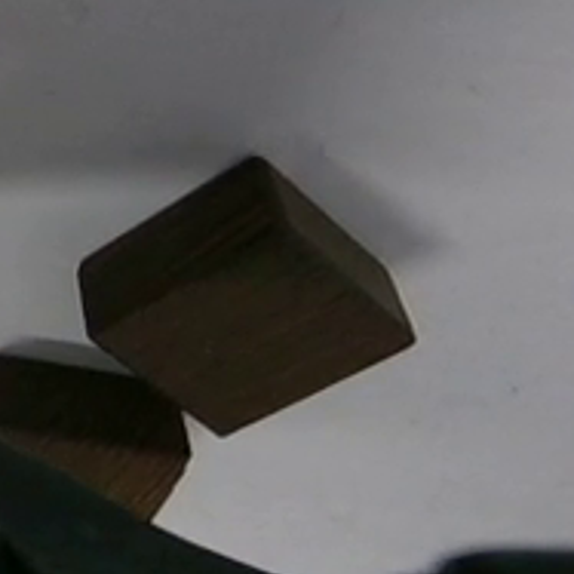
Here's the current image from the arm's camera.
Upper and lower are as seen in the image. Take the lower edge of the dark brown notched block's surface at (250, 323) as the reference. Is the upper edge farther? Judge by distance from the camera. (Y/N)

N

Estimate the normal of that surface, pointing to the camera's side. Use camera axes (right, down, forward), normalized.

x=0.20, y=0.68, z=-0.71

